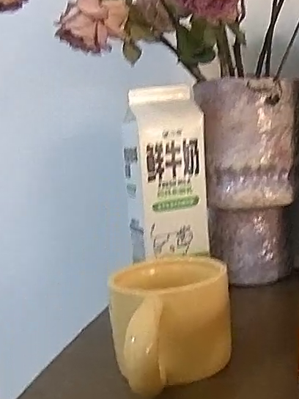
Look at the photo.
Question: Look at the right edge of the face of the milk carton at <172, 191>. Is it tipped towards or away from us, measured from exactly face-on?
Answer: Away from us

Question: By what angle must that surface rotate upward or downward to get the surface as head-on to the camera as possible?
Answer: Turn it upward by 5 deg

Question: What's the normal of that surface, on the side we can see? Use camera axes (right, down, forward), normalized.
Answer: (0.28, 0.09, -0.96)

